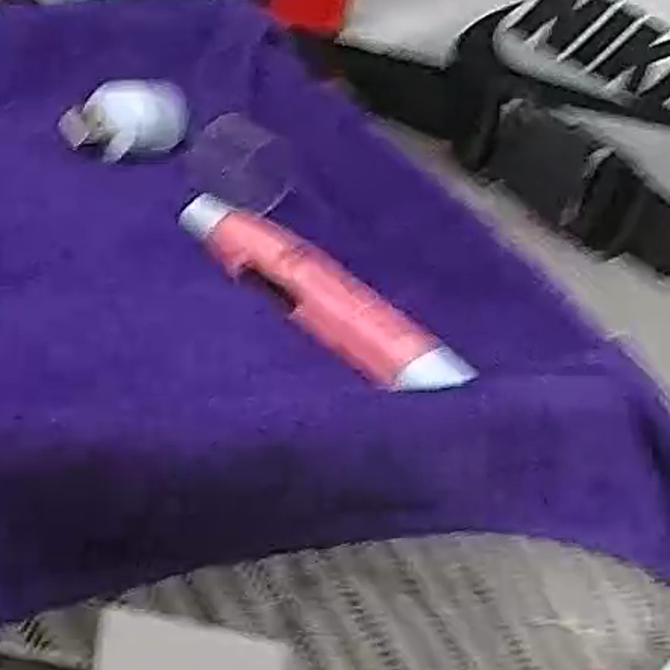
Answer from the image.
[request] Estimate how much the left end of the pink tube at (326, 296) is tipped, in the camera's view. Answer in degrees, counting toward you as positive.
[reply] -23
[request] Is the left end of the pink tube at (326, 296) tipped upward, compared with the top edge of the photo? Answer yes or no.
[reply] yes
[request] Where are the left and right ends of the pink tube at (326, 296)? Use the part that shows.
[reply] (187, 202) and (457, 401)
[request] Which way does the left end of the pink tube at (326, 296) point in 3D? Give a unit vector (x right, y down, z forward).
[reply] (-0.74, -0.56, 0.36)
